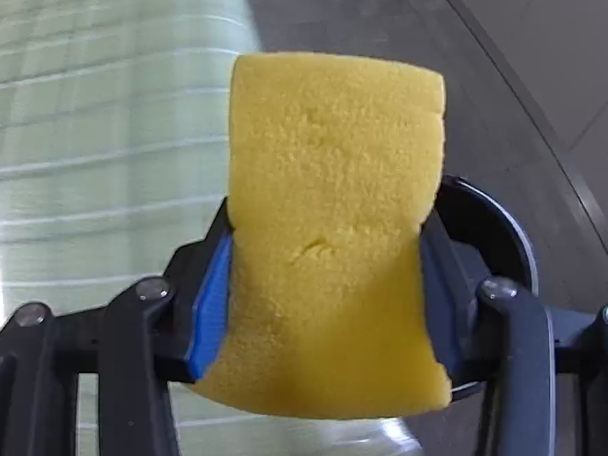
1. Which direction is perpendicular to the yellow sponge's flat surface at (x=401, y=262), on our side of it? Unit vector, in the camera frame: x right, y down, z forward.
[0.01, -0.15, -0.99]
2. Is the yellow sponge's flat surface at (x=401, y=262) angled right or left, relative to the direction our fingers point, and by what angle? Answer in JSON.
{"direction": "right", "degrees": 3}
